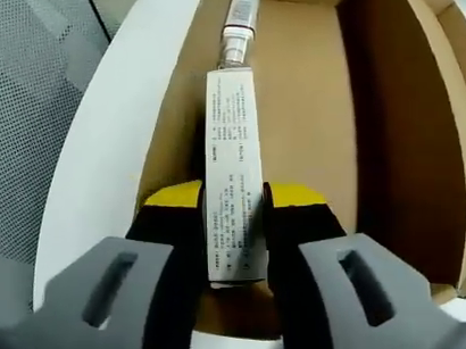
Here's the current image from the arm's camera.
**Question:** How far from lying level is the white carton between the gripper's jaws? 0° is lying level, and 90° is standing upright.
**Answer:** 5°

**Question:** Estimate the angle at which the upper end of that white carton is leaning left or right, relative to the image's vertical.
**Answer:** 2° left

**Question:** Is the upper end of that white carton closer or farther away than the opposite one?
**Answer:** farther away

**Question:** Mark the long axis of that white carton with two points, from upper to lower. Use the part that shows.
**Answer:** <228, 69> and <235, 282>

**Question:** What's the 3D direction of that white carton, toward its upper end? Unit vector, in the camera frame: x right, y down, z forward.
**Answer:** (-0.04, -0.96, 0.29)

